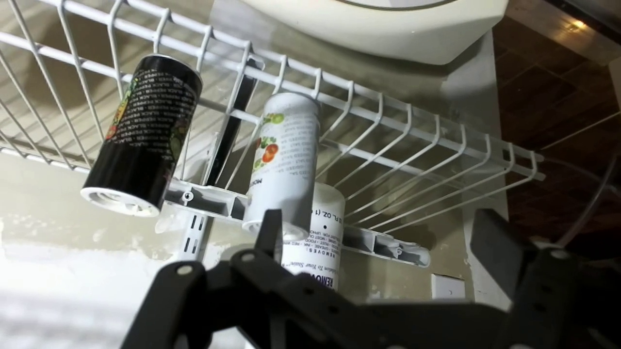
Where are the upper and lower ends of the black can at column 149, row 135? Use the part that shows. column 179, row 61 and column 118, row 212
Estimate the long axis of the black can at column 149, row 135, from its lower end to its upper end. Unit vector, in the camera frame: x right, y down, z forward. x=0.18, y=-0.91, z=0.38
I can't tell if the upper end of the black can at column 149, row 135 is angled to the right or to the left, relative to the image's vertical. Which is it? right
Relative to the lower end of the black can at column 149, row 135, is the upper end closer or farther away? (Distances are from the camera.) farther away
